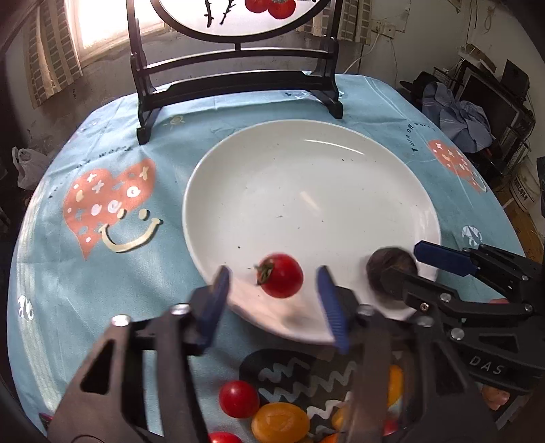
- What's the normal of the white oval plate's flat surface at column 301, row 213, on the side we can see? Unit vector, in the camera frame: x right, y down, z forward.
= (0.06, -0.55, -0.83)
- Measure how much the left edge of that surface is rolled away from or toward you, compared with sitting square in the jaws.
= Toward me by 2°.
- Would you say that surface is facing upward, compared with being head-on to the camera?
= Yes.
